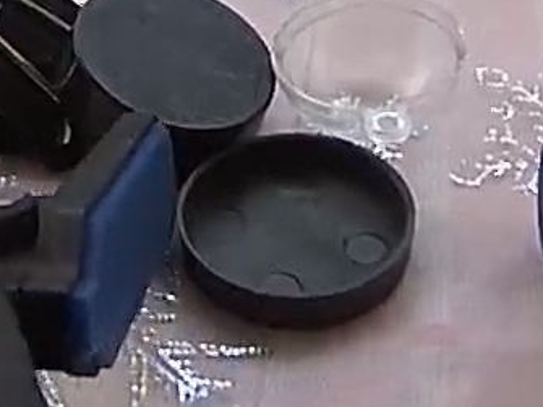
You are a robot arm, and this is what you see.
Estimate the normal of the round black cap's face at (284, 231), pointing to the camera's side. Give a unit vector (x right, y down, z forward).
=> [-0.02, -0.67, -0.74]
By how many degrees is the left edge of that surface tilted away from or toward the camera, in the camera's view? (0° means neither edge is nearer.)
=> away by 1°
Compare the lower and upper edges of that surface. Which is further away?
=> upper
